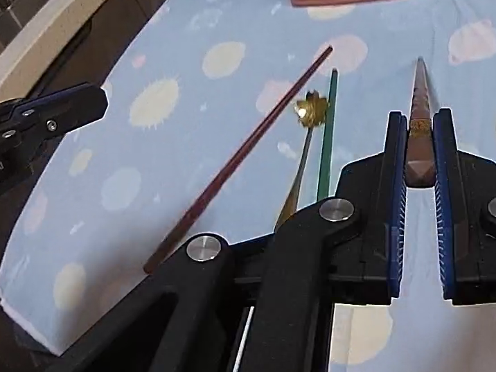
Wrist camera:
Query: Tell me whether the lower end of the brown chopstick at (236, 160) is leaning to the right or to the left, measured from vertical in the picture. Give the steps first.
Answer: Ends: lower (146, 273); upper (331, 46)
Result: to the left
